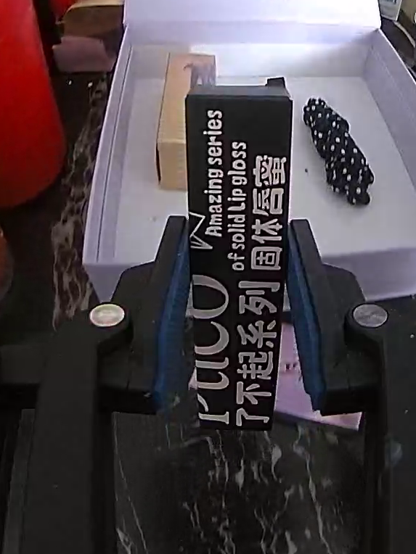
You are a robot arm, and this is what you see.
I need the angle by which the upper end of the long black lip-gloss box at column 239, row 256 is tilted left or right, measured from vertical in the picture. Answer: 0 degrees
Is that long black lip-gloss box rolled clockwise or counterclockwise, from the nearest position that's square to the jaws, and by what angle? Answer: counterclockwise by 1 degree
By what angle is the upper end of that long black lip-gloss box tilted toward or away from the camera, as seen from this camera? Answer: toward by 31 degrees
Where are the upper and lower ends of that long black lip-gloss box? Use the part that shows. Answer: column 238, row 80 and column 240, row 429
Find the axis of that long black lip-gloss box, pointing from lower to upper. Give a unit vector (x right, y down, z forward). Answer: (-0.03, -0.88, -0.48)
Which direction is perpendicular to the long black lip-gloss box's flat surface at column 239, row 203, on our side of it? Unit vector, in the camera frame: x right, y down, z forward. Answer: (-0.08, 0.50, -0.86)
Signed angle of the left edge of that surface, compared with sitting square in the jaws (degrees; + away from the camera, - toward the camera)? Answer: 2
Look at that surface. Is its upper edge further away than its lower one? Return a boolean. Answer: false
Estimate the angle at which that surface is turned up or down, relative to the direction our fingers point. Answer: up by 6 degrees
